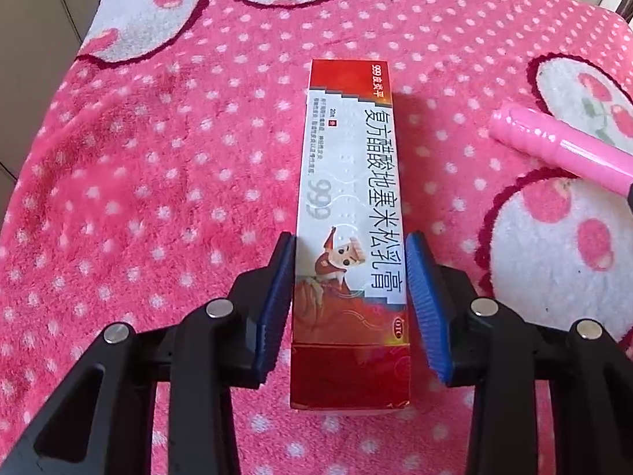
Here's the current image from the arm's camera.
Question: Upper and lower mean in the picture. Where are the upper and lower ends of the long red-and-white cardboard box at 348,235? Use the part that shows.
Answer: 345,58 and 352,410

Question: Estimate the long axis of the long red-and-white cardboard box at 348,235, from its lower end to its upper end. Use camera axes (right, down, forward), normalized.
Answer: [0.02, -0.93, 0.36]

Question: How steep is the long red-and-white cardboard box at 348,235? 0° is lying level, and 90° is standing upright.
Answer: 1 deg

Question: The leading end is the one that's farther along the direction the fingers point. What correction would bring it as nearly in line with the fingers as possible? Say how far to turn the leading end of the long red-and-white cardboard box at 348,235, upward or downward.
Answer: turn it down by 40 deg

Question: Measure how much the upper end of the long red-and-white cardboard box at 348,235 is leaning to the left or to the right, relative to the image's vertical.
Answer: left by 1 deg

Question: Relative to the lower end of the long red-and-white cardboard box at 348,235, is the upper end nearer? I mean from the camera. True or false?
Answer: false

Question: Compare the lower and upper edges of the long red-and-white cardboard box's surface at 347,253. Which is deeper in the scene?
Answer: upper

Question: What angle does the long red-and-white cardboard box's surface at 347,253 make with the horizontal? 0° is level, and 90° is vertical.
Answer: 2 deg

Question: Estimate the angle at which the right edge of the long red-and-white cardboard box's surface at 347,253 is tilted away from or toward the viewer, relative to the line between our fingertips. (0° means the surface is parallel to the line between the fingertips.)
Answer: away by 4 deg

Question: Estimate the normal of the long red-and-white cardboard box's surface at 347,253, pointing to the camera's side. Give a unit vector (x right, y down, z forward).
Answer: [-0.01, -0.36, -0.93]

